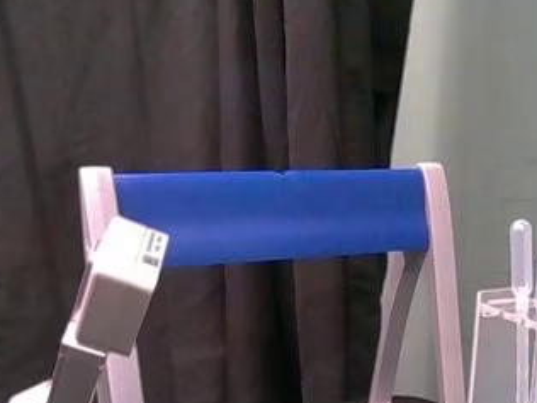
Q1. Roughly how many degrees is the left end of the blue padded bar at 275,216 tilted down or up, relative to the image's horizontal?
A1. 1 deg down

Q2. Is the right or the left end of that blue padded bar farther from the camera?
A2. Right

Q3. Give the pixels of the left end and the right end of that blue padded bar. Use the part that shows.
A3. 118,218 and 428,214

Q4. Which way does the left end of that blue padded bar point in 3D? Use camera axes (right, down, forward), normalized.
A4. (-0.93, 0.01, -0.37)

